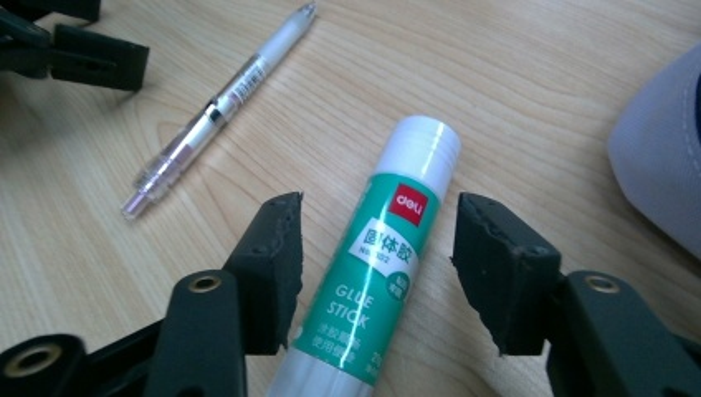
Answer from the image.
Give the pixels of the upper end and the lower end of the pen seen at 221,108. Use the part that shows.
316,4 and 123,216

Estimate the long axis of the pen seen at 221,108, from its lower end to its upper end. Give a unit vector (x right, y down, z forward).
(0.47, -0.78, 0.41)

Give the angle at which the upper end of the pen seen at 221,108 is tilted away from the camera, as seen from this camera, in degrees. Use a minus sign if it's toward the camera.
27

